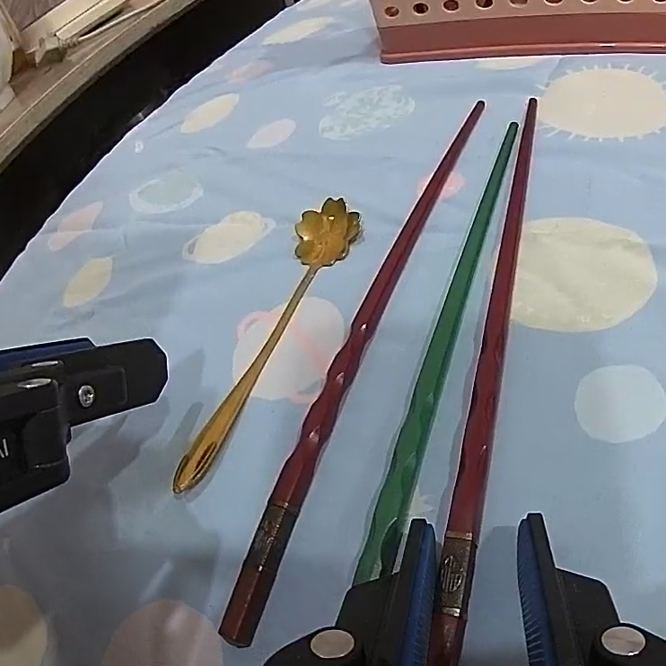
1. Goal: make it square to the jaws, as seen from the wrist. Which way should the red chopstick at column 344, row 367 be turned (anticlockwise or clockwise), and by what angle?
Turn it anticlockwise by 21°.
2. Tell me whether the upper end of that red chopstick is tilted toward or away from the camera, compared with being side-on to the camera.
Away.
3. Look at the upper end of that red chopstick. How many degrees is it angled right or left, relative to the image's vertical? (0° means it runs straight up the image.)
Right by 25°.
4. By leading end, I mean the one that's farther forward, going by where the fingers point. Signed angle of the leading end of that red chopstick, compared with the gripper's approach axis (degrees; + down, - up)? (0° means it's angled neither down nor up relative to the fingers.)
-46
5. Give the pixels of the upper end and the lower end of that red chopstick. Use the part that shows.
column 482, row 101 and column 231, row 643
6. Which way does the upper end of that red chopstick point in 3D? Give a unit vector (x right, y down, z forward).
[0.39, -0.78, 0.48]
